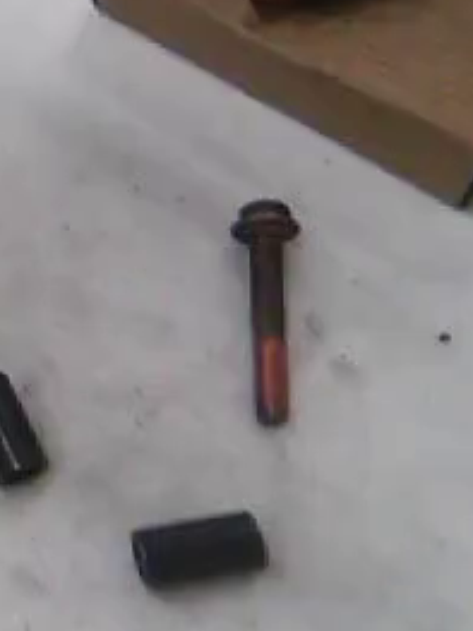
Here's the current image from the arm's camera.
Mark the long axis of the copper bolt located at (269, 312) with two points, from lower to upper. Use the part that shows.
(272, 425) and (265, 200)
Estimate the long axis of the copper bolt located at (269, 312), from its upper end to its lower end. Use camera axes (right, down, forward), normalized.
[0.01, 0.93, -0.36]
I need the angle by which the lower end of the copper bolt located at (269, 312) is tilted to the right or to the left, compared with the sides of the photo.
2° right.
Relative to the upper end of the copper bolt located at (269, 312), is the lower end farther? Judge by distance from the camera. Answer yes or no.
No.
